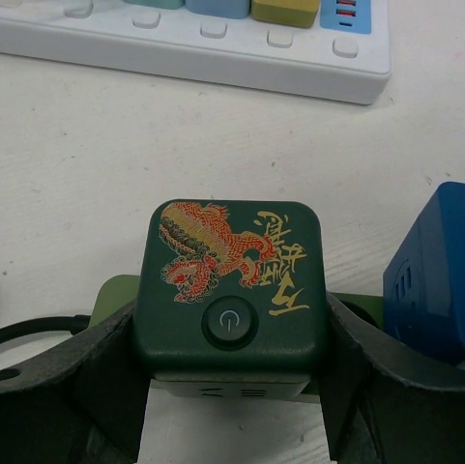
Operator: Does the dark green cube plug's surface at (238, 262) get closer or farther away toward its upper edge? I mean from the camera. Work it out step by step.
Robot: Normal (right, down, forward): [-0.03, -0.47, -0.88]
Result: farther away
